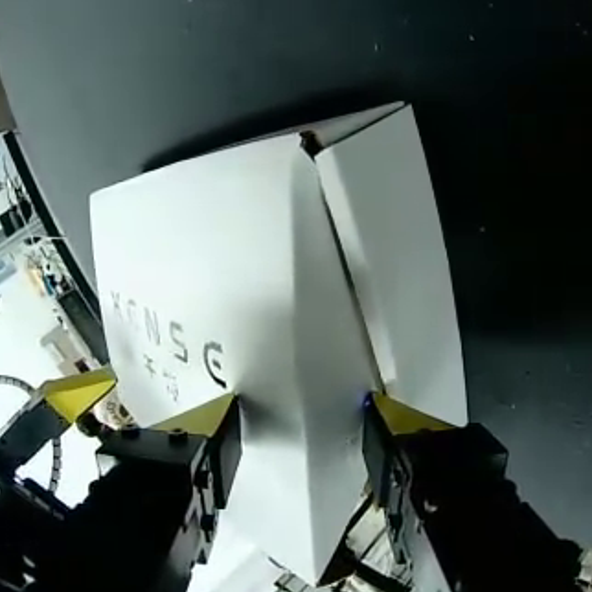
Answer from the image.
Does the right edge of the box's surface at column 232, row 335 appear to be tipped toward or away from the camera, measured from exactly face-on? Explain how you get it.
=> Normal (right, down, forward): [-0.72, 0.21, -0.66]
Result: Toward the camera
